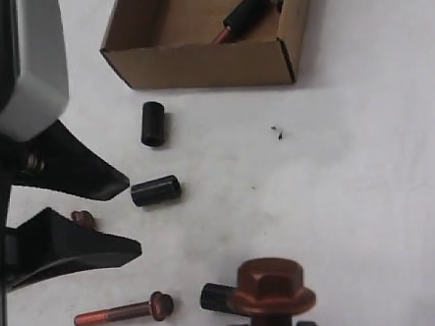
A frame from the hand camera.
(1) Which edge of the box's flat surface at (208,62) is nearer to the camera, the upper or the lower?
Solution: upper
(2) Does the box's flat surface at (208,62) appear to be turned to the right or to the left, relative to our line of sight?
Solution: left
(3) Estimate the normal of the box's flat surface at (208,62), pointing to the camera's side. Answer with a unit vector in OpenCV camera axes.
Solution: x=-0.15, y=0.89, z=-0.43
